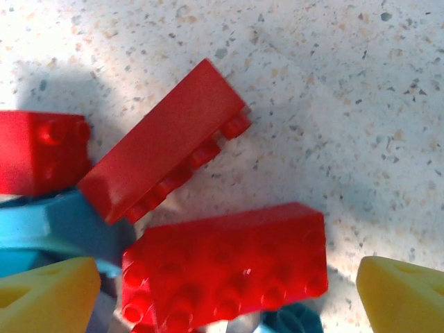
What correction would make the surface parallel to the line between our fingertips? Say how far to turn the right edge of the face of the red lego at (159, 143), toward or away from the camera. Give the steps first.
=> Normal (right, down, forward): x=-0.14, y=0.16, z=-0.98
Line between the fingertips: x=1.00, y=-0.01, z=-0.01
Result: Turn it 8° away from the camera.
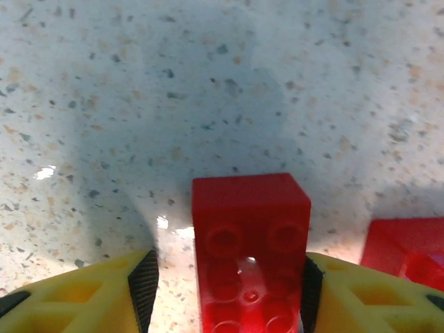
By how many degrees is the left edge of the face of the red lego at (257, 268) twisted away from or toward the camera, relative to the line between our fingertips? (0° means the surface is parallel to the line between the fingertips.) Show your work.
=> Normal (right, down, forward): x=0.10, y=0.37, z=-0.92
Line between the fingertips: x=1.00, y=0.00, z=-0.02
Result: 7° toward the camera.
